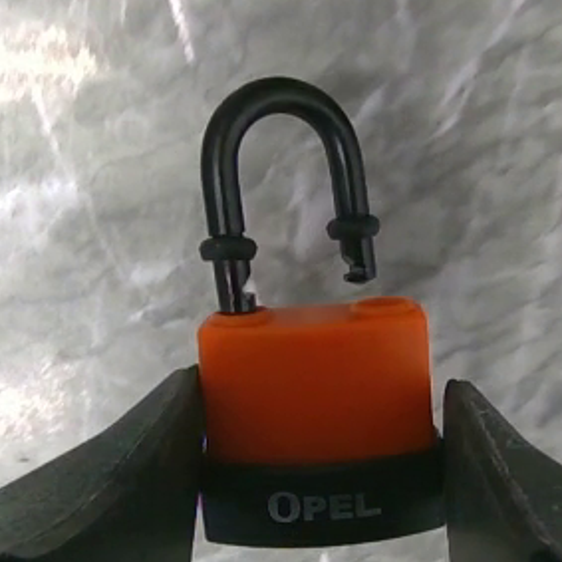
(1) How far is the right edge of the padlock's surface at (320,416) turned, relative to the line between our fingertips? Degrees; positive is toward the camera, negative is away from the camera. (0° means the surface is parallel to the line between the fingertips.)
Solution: -4
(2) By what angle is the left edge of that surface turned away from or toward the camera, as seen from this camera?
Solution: 0 deg
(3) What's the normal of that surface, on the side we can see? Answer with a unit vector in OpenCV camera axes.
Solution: (-0.05, 0.01, -1.00)
